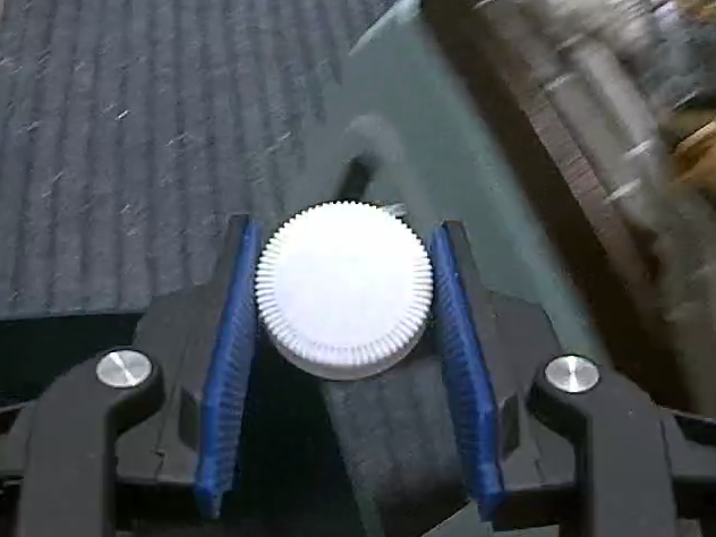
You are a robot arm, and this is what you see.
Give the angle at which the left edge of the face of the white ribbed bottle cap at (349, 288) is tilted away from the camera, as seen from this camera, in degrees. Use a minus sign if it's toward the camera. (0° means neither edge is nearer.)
4
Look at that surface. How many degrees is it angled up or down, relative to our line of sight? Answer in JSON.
{"direction": "up", "degrees": 24}
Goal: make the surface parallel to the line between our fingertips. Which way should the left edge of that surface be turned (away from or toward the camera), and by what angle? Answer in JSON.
{"turn": "toward", "degrees": 5}
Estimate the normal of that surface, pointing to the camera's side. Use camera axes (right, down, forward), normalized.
x=-0.05, y=-0.43, z=-0.90
